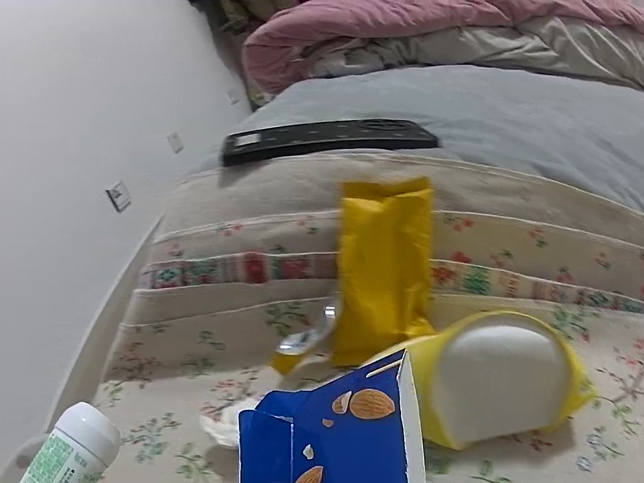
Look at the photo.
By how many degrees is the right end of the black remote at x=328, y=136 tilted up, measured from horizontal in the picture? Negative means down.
5
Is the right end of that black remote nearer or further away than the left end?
further away
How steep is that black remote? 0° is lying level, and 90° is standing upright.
11 degrees
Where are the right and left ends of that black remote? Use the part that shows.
x=439, y=135 and x=218, y=153
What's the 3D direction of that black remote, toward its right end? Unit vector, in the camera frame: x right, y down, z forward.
x=0.99, y=-0.13, z=0.09
